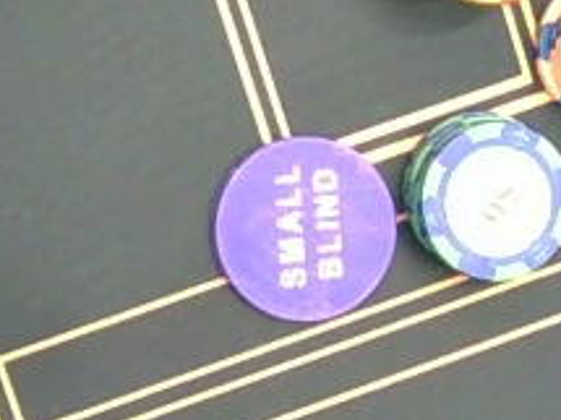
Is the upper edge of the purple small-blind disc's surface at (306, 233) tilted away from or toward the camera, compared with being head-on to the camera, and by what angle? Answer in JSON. {"direction": "none", "degrees": 0}
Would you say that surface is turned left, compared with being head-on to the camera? nope
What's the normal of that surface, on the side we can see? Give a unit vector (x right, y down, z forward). x=0.23, y=-0.03, z=-0.97
